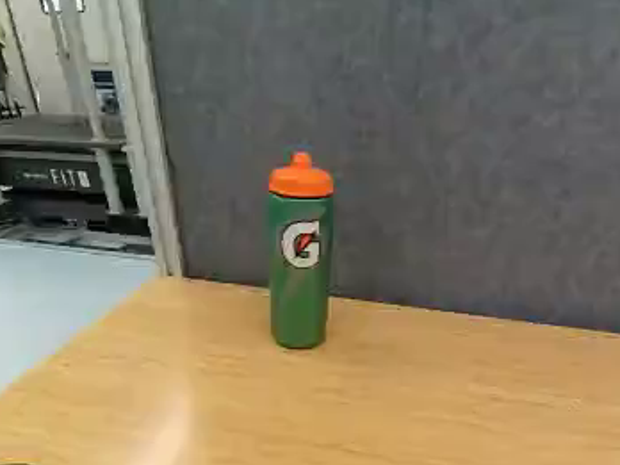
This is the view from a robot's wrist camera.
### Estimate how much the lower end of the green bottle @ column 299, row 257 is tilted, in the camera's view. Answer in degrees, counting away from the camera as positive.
19

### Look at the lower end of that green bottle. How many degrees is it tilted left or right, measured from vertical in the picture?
1° left

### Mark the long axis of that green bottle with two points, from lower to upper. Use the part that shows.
column 297, row 348 and column 300, row 152

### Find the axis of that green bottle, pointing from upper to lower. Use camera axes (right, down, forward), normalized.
[-0.03, 0.96, 0.27]

